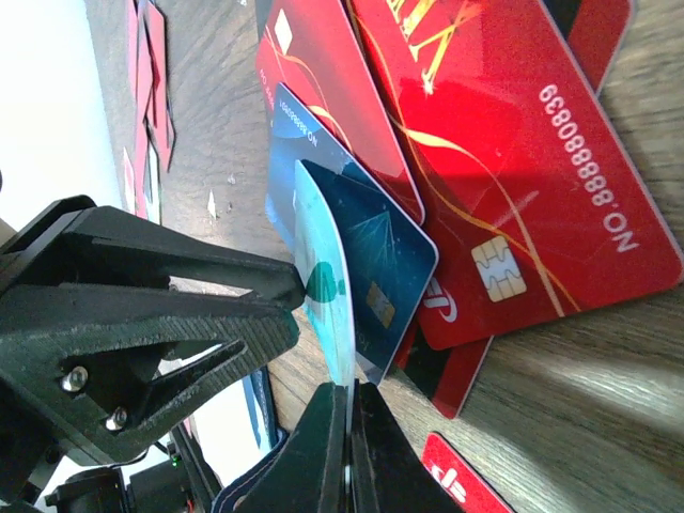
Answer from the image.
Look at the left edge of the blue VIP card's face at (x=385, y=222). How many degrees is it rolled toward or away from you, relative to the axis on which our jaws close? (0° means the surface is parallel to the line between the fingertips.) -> Away from me by 57°
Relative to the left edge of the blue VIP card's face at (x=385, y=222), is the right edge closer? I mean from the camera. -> Yes
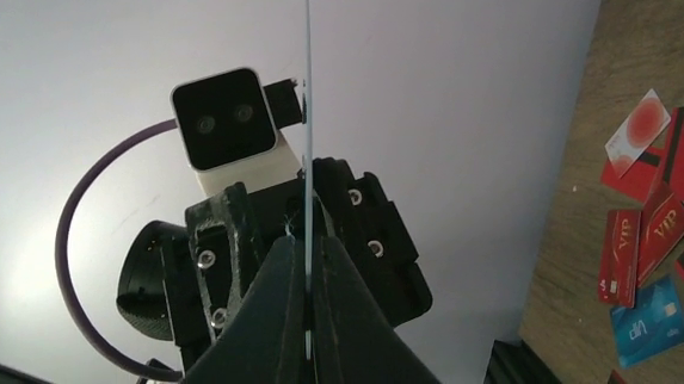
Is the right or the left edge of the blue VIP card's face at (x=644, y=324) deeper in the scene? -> The left edge
